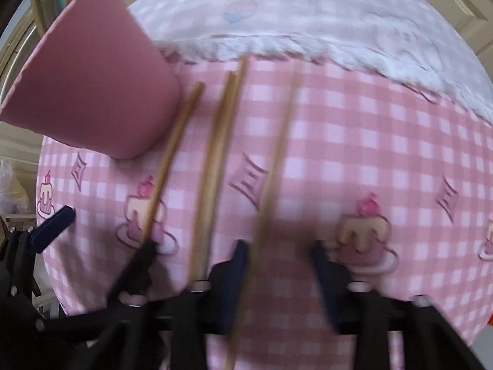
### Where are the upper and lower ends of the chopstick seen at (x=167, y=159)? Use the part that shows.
(x=201, y=81) and (x=145, y=241)

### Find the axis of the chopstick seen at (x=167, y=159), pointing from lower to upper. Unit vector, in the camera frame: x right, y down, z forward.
(0.32, -0.95, 0.04)

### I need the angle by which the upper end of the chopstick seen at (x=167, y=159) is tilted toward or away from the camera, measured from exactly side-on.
Away by 2 deg

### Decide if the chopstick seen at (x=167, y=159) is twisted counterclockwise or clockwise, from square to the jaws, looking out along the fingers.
Clockwise

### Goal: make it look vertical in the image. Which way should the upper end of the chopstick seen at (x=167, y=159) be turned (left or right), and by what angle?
Turn it left by 19 deg

